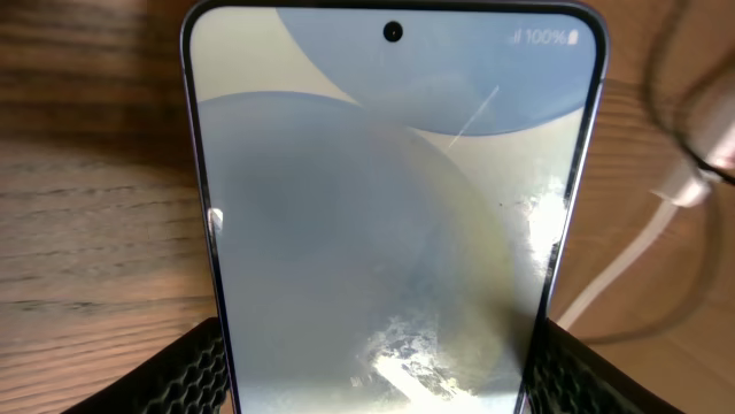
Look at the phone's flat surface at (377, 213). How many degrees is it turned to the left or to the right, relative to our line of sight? 0 degrees
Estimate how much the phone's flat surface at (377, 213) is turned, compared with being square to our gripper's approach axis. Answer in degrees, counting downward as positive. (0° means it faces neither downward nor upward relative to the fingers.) -6
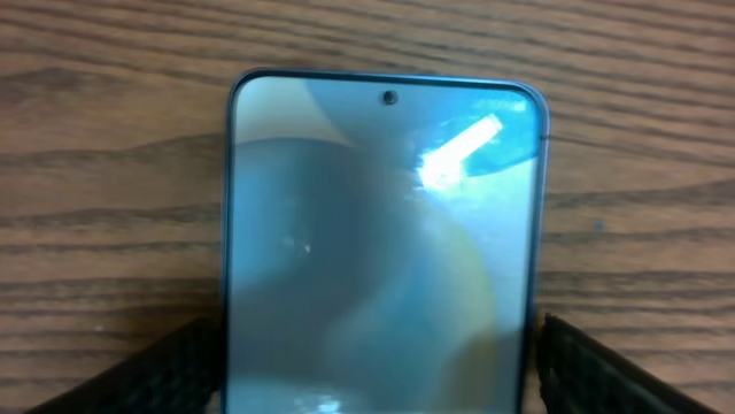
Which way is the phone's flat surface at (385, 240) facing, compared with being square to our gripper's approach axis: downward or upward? up
